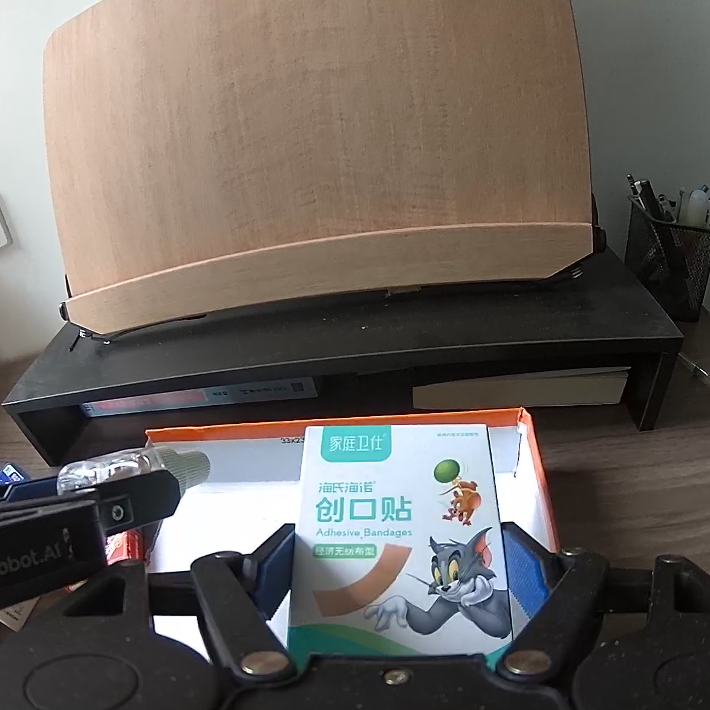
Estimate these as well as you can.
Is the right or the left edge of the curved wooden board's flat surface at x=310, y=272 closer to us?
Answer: the right edge
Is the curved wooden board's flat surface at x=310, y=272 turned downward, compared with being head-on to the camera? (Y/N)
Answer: Y
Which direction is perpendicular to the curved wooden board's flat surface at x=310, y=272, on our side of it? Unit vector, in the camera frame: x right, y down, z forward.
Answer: (-0.12, 0.35, -0.93)
